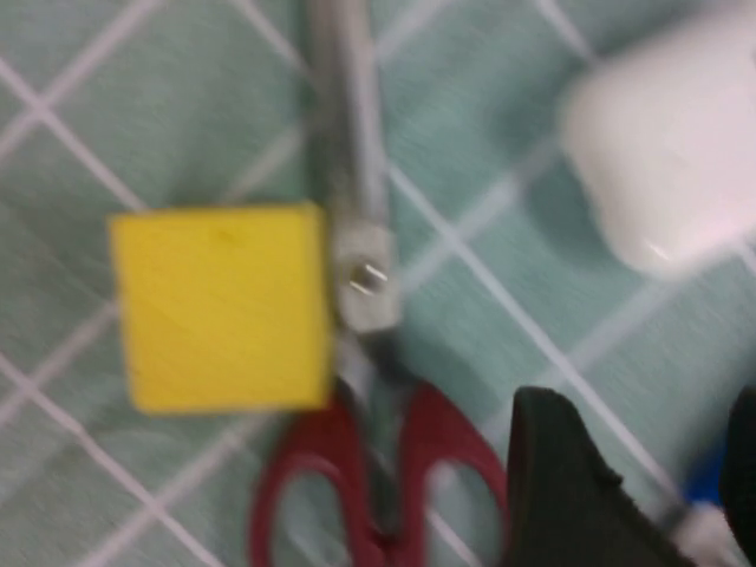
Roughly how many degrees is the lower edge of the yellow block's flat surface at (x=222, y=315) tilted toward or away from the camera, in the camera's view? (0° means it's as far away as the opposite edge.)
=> away from the camera by 9°
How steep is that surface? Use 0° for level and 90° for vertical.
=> 2°
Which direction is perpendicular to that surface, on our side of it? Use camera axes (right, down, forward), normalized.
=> [-0.02, 0.11, -0.99]
